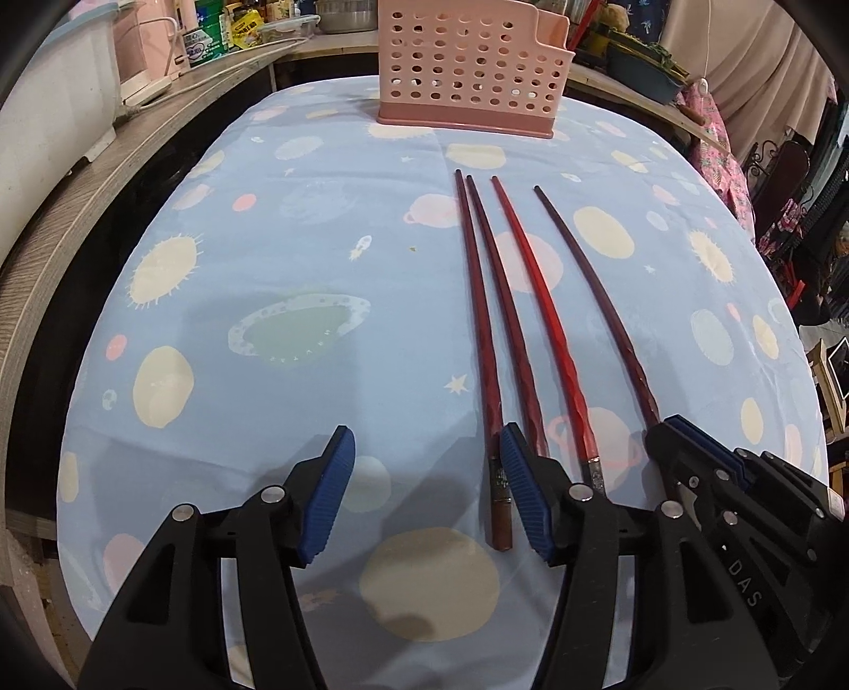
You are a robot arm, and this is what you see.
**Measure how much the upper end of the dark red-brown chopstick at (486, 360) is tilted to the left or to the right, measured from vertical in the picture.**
to the left by 6°

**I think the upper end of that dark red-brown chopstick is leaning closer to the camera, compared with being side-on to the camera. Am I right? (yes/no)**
no

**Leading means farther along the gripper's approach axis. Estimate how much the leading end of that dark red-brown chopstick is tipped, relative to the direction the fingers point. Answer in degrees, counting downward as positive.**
-47

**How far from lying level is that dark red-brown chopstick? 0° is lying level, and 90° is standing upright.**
0°

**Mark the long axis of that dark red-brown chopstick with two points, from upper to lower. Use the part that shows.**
(457, 170) and (500, 551)

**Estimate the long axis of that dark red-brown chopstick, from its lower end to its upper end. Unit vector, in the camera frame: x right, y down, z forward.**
x=-0.02, y=-0.88, z=0.47

